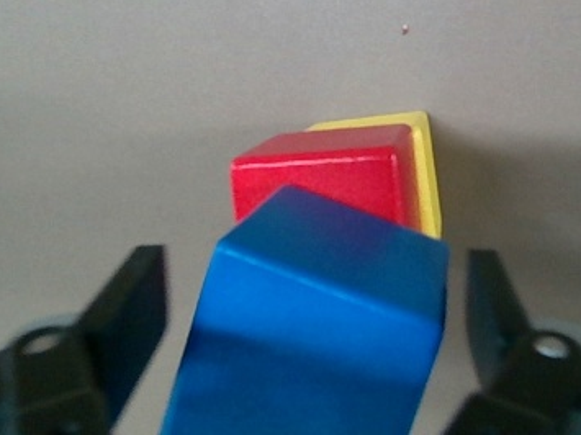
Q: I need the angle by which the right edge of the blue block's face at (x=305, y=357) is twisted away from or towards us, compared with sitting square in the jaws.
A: Towards us by 5 degrees
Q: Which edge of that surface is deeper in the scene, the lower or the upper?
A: The lower edge
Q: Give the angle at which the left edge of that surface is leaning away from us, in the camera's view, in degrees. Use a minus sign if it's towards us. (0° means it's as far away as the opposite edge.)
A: 11
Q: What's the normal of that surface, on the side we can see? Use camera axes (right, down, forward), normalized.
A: x=-0.19, y=0.26, z=-0.95
